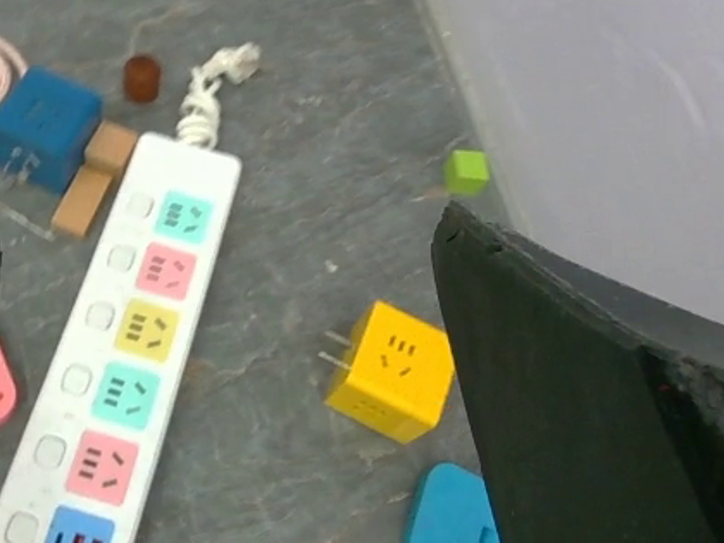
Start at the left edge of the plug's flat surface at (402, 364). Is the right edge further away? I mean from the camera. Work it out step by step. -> Normal (right, down, forward): [0.27, -0.38, -0.88]
Result: yes
